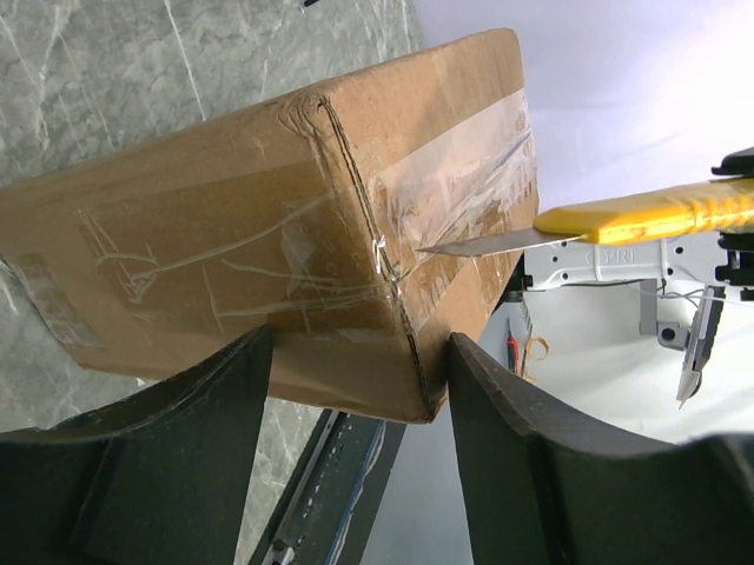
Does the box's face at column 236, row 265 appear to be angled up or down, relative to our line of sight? down
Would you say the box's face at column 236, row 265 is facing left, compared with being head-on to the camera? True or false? true
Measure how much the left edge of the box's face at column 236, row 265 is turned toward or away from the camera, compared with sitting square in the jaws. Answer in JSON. {"direction": "away", "degrees": 27}
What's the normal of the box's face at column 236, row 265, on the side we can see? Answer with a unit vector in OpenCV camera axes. [-0.46, 0.50, -0.73]
